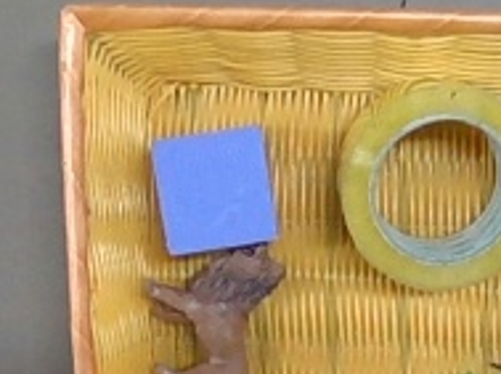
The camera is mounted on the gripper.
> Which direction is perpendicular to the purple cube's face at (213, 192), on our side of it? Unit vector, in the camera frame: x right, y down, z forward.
[-0.07, 0.00, -1.00]
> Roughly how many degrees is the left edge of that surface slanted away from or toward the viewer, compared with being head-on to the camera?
6 degrees away from the viewer
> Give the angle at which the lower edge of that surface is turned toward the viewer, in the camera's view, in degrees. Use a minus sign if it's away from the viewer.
0
